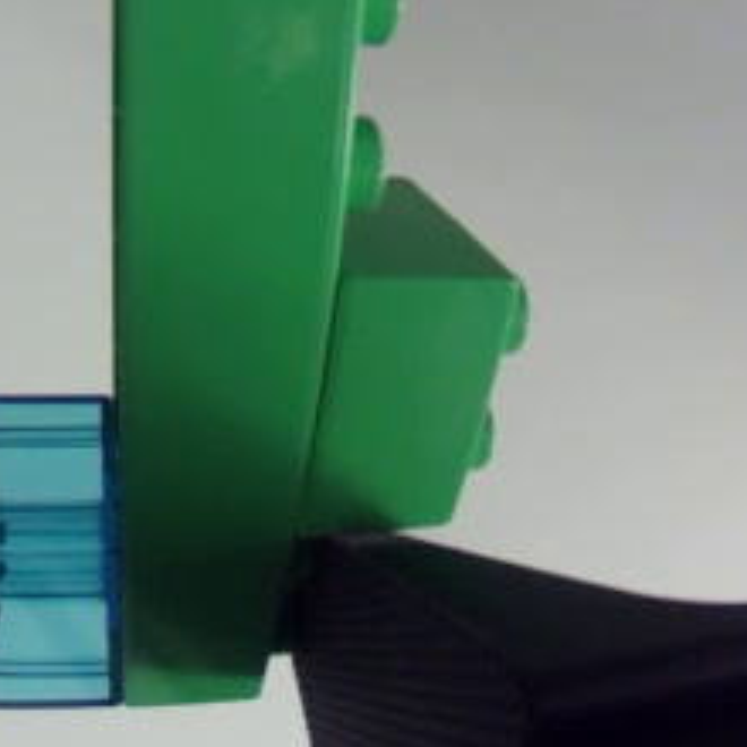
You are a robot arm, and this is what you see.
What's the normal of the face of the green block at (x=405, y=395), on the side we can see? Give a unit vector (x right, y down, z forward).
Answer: [0.26, 0.50, -0.82]
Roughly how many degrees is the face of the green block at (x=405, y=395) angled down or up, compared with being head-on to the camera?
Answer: down by 33 degrees
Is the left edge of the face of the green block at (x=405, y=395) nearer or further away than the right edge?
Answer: nearer
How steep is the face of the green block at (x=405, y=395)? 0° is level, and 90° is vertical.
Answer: 69 degrees
